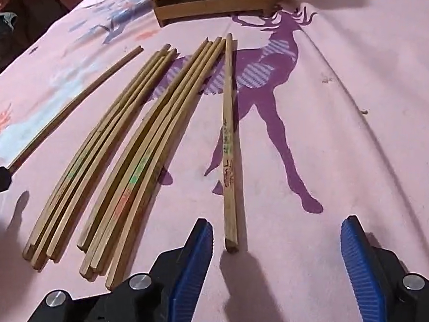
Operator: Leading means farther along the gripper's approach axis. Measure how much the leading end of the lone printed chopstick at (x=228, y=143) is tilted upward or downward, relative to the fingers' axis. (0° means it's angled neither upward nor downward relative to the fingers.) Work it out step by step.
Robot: Ends: upper (x=229, y=34); lower (x=232, y=252)
Axis, lower to upper (right, down, forward): x=0.02, y=-0.78, z=0.62
Fingers: x=0.20, y=-0.30, z=0.93
Result: 35° upward
